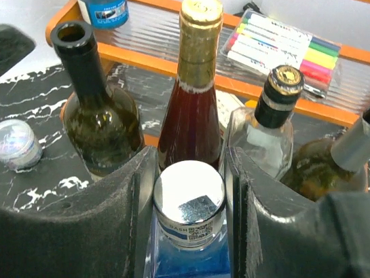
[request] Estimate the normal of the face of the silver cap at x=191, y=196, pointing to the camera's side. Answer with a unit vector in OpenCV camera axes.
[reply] (0.04, -0.57, -0.82)
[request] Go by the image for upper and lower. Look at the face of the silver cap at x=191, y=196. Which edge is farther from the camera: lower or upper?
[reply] The upper edge
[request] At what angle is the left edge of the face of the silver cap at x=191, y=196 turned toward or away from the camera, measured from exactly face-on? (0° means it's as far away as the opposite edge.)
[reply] Toward the camera by 4 degrees
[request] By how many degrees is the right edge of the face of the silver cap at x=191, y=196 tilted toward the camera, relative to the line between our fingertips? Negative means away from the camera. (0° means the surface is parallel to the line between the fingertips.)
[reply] -6
